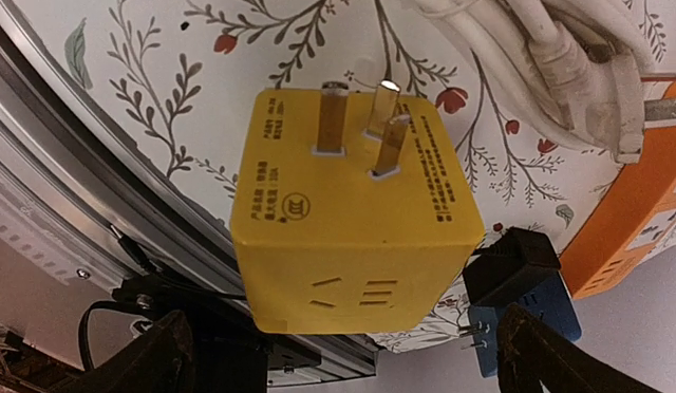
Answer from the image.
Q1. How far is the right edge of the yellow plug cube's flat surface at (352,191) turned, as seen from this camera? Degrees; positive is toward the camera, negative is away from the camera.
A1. -9

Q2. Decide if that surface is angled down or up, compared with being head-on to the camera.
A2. up

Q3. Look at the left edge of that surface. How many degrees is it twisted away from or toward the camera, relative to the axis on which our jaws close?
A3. toward by 7°

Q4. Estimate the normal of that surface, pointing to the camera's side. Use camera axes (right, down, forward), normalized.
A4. (0.09, -0.63, -0.77)

